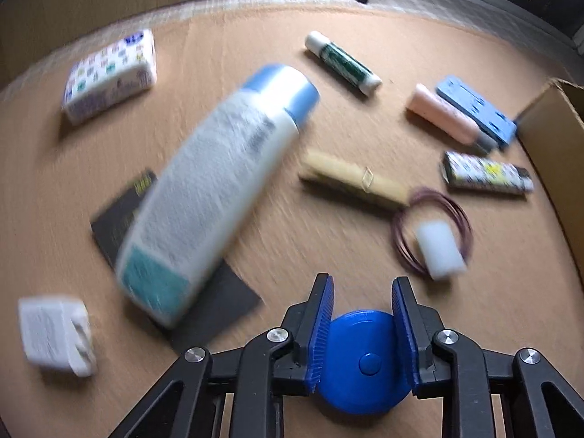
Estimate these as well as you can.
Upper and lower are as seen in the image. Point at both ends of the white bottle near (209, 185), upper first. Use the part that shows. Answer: (298, 70) and (142, 313)
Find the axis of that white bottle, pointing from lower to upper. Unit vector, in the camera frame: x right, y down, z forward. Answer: (0.46, -0.85, 0.28)
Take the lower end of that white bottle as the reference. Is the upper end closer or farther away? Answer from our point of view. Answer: Farther away
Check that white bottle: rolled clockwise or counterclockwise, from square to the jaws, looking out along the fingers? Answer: CW
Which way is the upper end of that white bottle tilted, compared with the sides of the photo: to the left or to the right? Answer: Right
